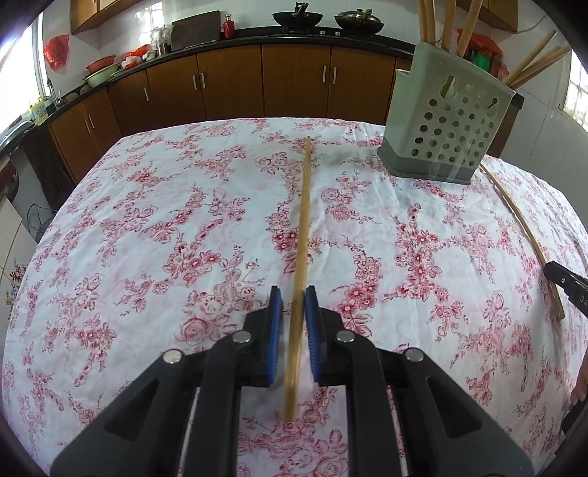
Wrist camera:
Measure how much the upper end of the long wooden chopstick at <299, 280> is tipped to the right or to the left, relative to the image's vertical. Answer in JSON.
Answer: {"direction": "right", "degrees": 4}
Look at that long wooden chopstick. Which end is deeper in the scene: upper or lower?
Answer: Upper.
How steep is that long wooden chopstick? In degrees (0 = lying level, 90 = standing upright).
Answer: 0°.
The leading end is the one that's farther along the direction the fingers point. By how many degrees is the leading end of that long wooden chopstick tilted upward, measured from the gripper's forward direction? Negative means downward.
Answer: 36
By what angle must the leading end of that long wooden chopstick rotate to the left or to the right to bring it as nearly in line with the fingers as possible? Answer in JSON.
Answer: {"turn": "left", "degrees": 6}
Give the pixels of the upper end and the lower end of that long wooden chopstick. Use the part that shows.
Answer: <308, 136> and <288, 421>
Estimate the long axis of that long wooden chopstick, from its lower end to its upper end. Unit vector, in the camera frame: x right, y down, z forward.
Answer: (0.08, -0.78, 0.62)
